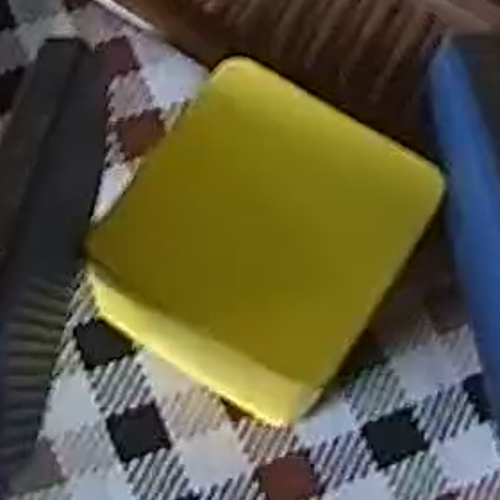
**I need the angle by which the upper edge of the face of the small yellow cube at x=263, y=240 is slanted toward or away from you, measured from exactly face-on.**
Away by 6°.

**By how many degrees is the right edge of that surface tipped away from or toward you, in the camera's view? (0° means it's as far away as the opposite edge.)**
Toward by 2°.

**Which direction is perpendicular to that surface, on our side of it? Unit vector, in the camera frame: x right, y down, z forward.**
[-0.04, -0.10, -0.99]

